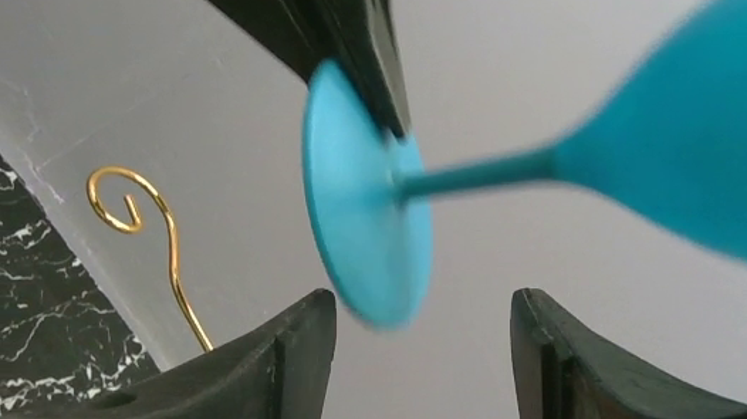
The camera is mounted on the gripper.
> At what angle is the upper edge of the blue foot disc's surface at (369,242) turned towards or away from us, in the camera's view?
Away by 6°.
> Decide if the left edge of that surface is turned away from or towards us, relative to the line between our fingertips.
Towards.
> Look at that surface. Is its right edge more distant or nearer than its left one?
More distant.
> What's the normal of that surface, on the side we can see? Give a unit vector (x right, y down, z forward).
x=0.82, y=-0.09, z=-0.56
